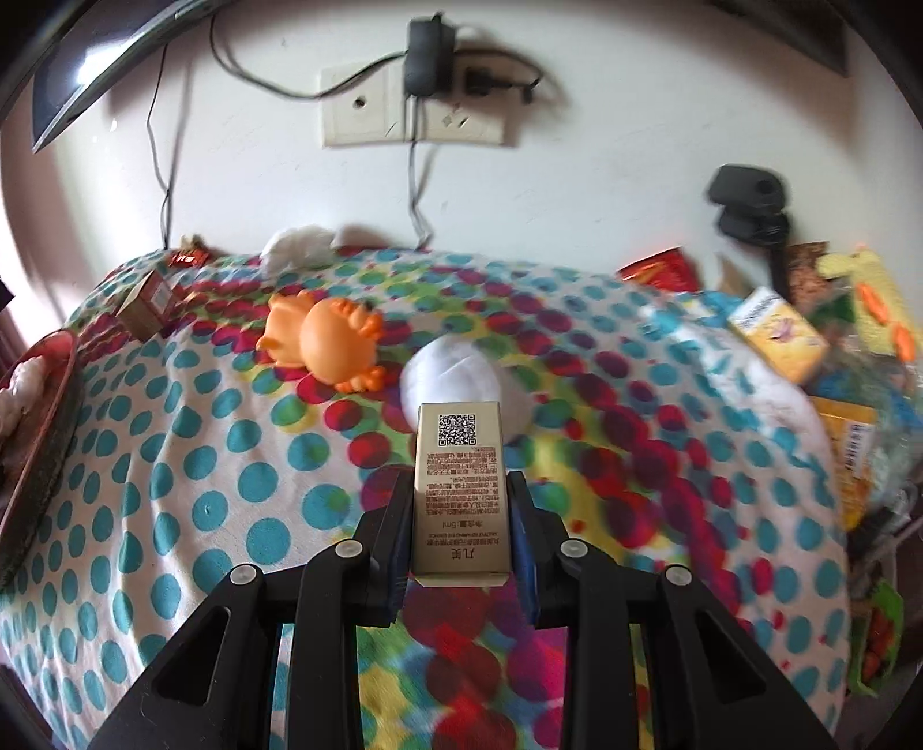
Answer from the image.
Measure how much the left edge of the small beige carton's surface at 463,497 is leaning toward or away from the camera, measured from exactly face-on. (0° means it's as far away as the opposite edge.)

3° away from the camera

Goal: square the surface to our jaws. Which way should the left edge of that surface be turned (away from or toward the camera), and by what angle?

turn it 3° toward the camera

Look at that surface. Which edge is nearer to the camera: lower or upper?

the lower edge

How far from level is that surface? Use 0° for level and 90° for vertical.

8°

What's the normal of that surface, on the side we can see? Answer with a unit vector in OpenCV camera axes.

[-0.05, -0.63, -0.78]

